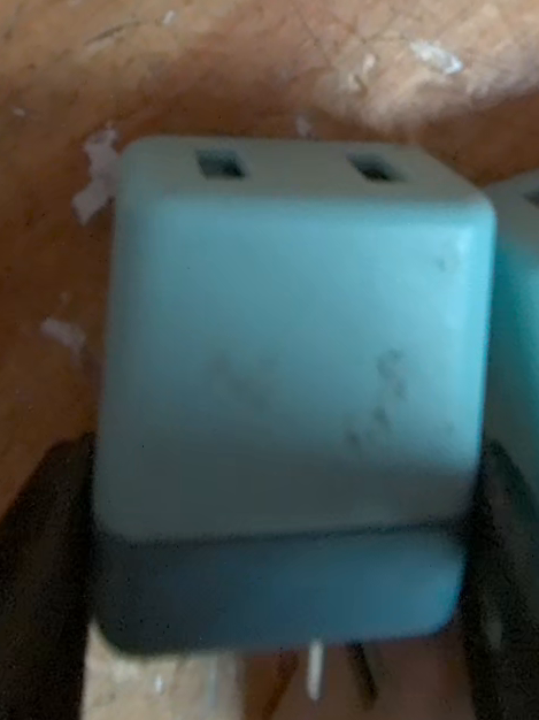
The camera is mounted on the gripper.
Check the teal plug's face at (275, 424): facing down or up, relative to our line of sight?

Down

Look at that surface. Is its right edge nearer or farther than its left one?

Farther

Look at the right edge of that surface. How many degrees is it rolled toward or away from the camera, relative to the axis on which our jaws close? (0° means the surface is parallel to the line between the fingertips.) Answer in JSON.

{"direction": "away", "degrees": 10}

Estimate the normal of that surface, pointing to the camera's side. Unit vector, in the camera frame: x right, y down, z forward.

x=0.18, y=0.41, z=-0.89

